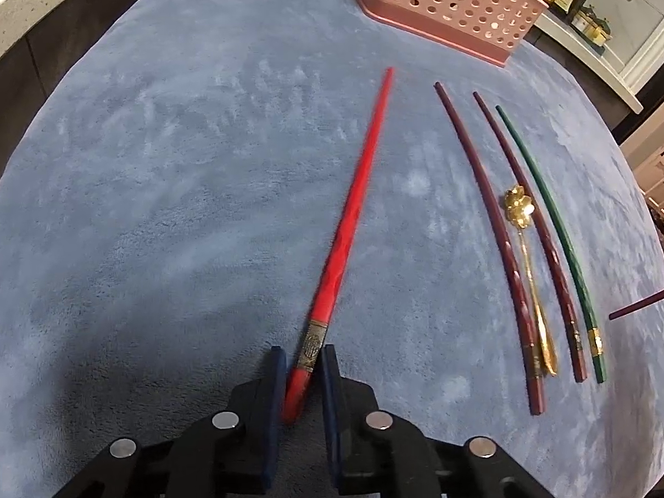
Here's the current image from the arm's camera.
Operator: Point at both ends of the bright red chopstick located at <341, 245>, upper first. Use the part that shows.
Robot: <390, 67> and <285, 423>
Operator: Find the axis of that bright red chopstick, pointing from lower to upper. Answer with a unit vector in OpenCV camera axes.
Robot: [0.26, -0.83, 0.50]
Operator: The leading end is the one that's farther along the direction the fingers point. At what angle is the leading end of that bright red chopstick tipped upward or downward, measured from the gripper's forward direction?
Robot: 48° up.
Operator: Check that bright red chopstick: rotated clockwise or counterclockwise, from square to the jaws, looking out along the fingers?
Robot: CW.
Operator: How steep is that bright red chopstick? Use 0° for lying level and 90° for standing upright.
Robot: 1°.
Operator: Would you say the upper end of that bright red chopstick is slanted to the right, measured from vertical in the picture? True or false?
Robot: True.
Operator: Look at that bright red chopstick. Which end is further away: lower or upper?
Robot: Upper.
